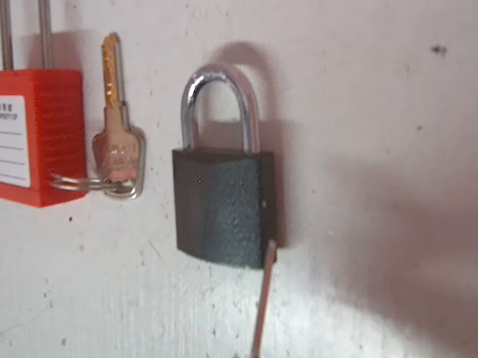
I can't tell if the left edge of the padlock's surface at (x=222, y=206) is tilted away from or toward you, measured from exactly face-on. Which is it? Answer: Away.
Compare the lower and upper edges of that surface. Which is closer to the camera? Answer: Upper.
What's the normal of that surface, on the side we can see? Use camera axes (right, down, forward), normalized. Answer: (-0.56, 0.16, -0.81)
